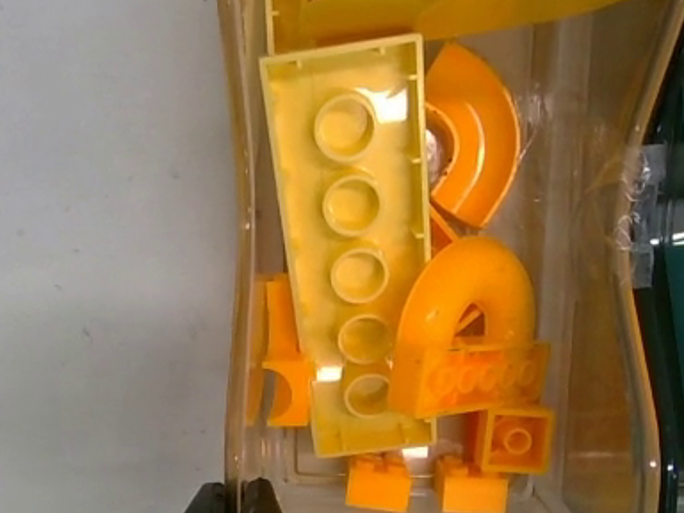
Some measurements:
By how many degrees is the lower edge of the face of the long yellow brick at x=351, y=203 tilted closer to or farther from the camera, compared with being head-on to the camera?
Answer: 7° farther from the camera
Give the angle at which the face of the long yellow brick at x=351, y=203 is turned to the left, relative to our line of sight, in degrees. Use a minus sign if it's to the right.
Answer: -8
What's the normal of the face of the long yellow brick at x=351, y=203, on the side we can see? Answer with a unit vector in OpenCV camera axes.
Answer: x=0.12, y=0.19, z=-0.97
